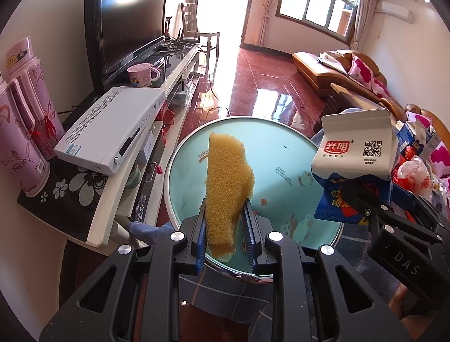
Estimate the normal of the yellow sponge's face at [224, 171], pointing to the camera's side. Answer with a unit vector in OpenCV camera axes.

(0.06, -0.50, -0.86)

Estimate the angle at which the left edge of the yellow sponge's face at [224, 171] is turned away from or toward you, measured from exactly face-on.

toward me by 4 degrees

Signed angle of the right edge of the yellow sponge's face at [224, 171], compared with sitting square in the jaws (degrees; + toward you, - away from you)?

-3

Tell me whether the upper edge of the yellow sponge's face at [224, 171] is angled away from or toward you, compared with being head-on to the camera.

away from me

